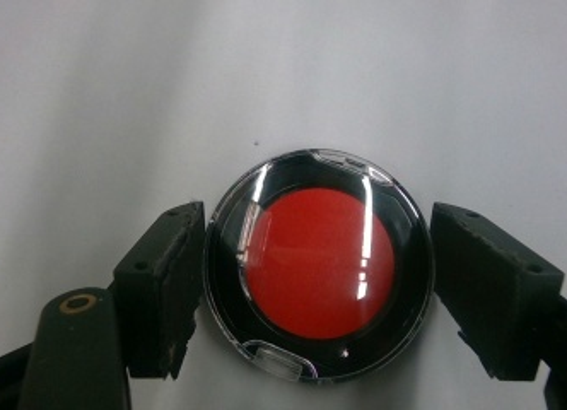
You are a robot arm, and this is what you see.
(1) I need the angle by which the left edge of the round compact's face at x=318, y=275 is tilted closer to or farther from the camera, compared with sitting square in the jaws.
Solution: 0 degrees.
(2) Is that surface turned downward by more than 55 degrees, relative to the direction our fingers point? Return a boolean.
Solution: False
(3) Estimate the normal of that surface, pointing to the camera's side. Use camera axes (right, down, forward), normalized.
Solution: (0.00, -0.24, -0.97)
